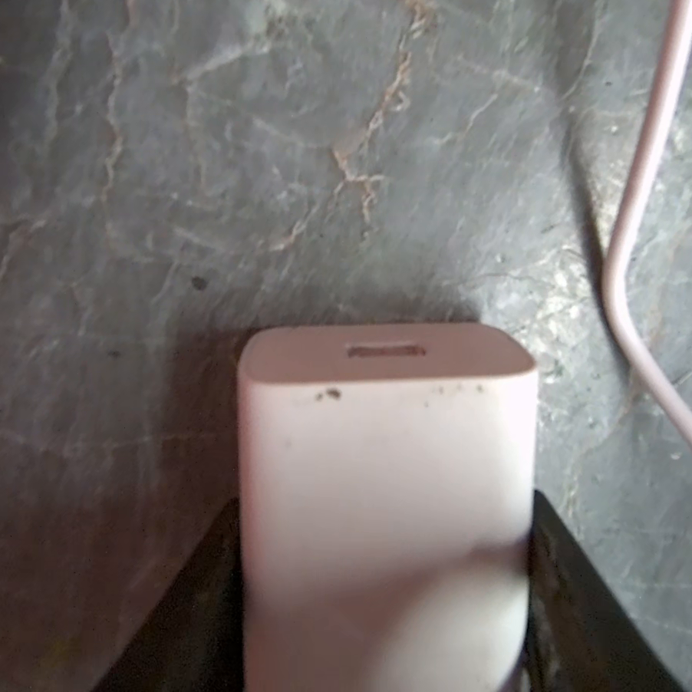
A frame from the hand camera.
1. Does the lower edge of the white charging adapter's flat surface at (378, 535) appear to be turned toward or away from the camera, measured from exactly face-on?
Away from the camera.
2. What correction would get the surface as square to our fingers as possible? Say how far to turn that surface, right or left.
Turn it left by 8°.
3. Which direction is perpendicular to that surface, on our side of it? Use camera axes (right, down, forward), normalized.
x=0.06, y=0.30, z=-0.95
